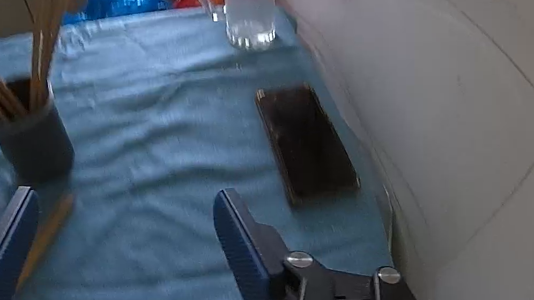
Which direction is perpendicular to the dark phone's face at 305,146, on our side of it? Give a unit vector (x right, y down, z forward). (0.01, -0.63, -0.78)
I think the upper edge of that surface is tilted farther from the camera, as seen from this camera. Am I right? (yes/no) yes
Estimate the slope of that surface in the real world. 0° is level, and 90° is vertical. 5 degrees
